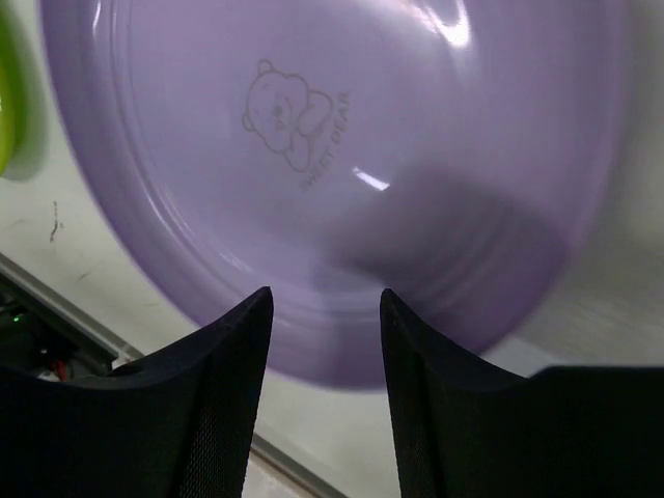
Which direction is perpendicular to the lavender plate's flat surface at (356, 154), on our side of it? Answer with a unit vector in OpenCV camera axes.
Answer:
x=-0.50, y=0.39, z=-0.77
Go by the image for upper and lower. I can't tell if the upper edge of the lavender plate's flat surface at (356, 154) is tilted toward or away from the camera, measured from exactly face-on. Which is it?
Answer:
Toward the camera.
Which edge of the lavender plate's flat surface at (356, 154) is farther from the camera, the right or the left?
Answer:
The left edge.
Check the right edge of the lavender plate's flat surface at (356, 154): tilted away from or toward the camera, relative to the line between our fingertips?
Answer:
Toward the camera.
